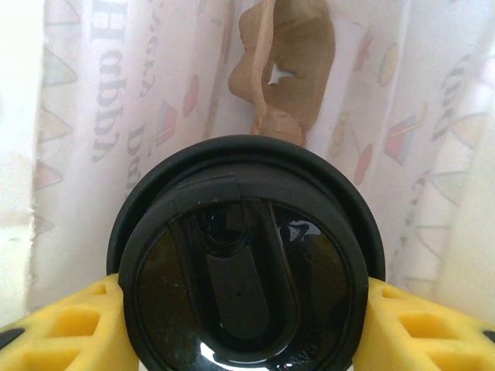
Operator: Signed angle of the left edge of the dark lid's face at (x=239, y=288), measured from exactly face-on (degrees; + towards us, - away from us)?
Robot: -2
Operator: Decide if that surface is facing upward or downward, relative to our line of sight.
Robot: down
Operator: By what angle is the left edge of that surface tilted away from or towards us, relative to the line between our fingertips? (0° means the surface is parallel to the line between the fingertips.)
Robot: 0 degrees
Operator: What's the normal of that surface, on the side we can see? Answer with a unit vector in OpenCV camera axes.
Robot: (-0.01, 0.10, -0.99)
